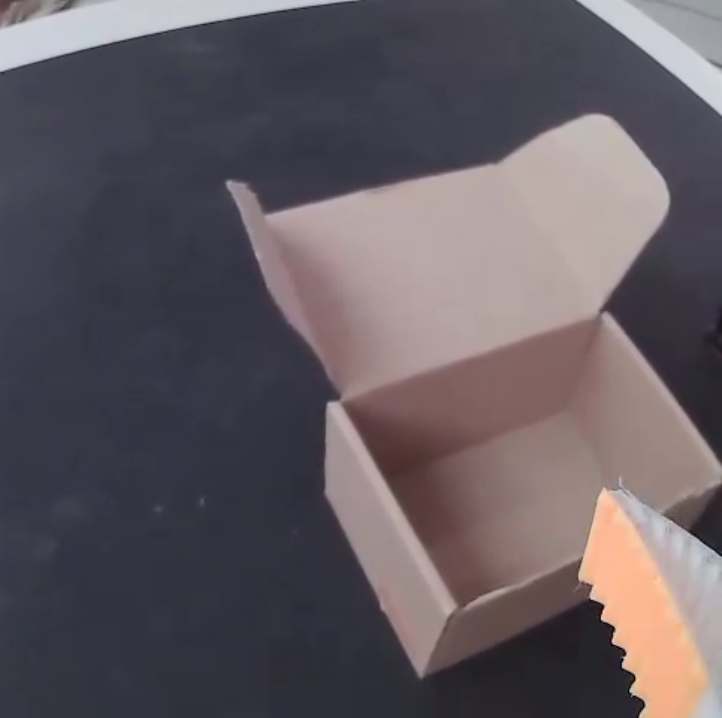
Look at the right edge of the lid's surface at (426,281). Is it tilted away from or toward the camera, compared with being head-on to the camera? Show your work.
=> Normal (right, down, forward): (0.10, -0.55, -0.83)
Result: away
